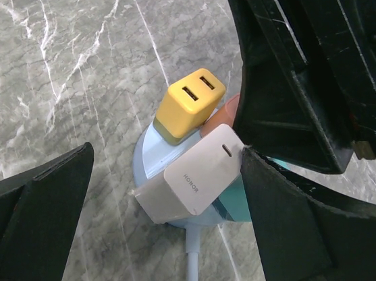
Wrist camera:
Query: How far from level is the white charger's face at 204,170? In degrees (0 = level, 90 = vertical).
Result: 2°
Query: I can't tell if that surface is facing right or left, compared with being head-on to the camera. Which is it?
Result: Right
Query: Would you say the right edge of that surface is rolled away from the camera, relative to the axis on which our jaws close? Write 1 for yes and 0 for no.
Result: 1
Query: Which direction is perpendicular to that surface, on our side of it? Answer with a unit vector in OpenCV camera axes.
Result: x=0.38, y=-0.34, z=-0.86
